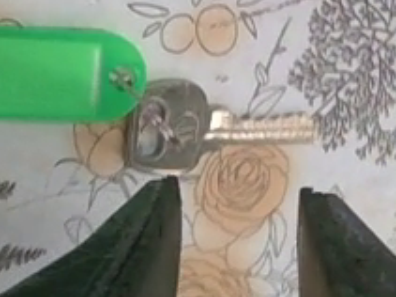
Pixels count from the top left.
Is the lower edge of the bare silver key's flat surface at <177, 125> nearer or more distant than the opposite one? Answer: More distant
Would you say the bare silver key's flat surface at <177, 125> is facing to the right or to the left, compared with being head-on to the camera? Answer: Right
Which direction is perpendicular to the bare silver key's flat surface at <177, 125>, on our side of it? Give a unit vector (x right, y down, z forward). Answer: (0.30, 0.36, -0.89)
